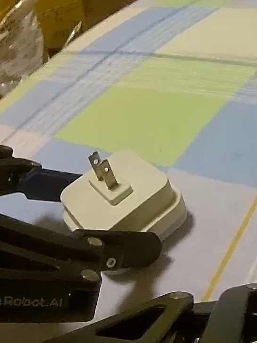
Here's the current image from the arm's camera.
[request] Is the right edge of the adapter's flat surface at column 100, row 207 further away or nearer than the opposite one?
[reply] Nearer
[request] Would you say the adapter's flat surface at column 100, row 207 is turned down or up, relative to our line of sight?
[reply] Up
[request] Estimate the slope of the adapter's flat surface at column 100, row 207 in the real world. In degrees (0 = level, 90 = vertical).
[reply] 3 degrees
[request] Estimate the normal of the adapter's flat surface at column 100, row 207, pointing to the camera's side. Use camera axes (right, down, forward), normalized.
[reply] x=-0.34, y=-0.69, z=-0.64
